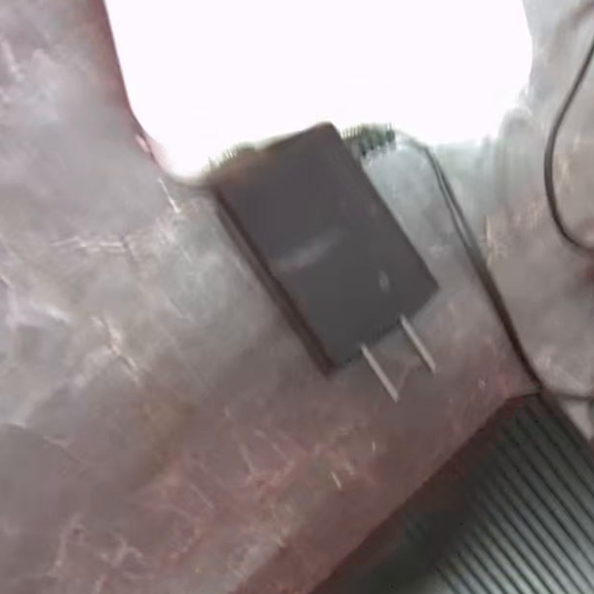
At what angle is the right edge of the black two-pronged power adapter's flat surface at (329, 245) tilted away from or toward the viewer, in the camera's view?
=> 4 degrees away from the viewer
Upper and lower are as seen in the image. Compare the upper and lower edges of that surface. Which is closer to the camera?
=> The lower edge
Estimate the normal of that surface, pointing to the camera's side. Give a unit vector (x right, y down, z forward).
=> x=0.01, y=-0.23, z=-0.97
